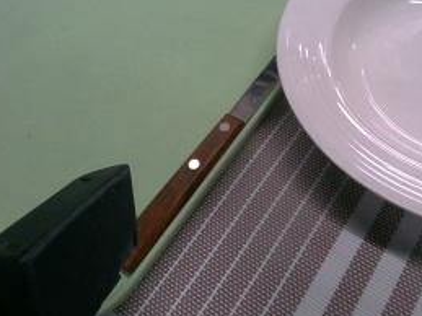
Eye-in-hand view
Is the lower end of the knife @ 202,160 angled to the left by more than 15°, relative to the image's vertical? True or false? True
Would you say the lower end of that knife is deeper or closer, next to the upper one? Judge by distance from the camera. Closer
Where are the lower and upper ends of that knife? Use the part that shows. 116,265 and 281,64
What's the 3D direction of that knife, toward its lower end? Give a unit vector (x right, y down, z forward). x=-0.60, y=0.76, z=-0.25
